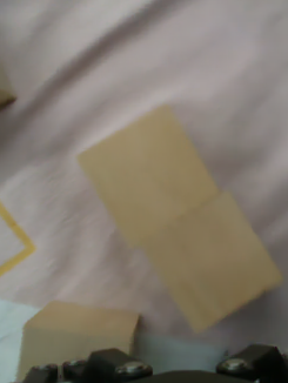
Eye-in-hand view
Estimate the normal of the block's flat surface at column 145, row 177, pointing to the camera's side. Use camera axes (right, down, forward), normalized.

[-0.09, -0.01, -1.00]

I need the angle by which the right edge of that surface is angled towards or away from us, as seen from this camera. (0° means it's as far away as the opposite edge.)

Towards by 5°

